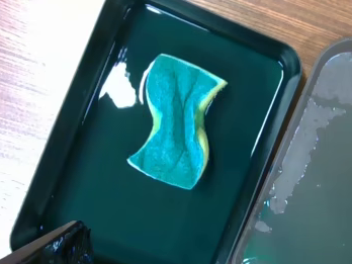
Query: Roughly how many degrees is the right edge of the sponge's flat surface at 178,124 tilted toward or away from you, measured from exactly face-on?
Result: toward by 6°
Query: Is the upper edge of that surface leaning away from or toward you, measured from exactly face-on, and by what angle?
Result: toward by 4°
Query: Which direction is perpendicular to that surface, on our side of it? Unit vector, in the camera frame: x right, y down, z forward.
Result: (-0.11, 0.08, -0.99)
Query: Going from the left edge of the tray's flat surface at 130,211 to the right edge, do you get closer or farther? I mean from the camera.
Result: closer
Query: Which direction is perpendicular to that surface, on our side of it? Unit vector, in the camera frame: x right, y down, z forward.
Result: (-0.12, 0.05, -0.99)
